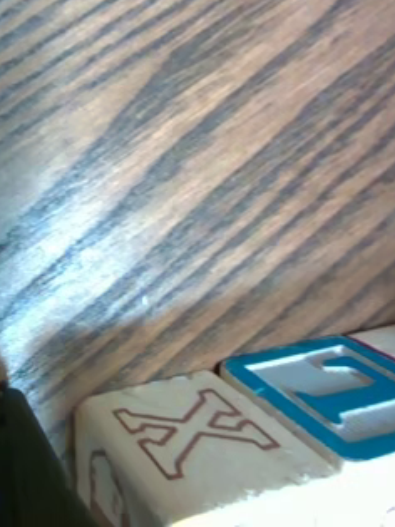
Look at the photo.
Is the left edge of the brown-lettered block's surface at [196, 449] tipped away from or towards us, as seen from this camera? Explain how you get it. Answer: Normal (right, down, forward): x=0.08, y=-0.92, z=-0.40
Result: Towards
